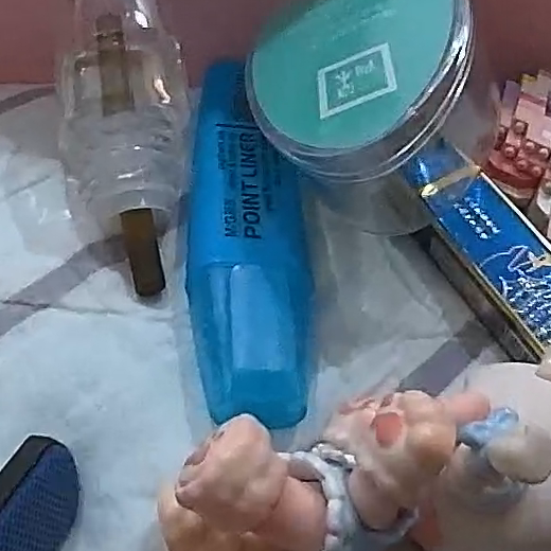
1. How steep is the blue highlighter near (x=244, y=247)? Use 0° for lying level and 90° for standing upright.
2 degrees
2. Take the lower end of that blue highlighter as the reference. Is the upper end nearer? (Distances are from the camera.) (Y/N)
N
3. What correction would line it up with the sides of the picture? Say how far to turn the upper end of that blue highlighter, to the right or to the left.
Turn it 5 degrees to the right
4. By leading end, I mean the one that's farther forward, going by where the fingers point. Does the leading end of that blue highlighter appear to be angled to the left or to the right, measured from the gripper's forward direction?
To the left
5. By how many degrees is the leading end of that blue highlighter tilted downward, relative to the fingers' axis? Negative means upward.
-35
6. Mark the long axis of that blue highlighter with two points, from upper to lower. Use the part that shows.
(x=232, y=62) and (x=261, y=432)
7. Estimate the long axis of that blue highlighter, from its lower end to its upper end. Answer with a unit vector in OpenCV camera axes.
x=-0.09, y=-0.79, z=0.61
